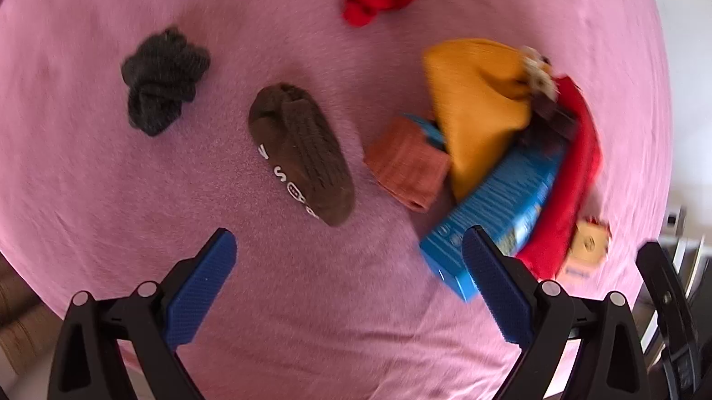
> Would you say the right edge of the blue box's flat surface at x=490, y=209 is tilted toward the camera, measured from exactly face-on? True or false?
true
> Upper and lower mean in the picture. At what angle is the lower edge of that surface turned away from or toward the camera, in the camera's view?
toward by 37°
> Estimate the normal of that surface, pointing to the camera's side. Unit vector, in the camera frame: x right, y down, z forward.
[-0.45, -0.63, -0.63]
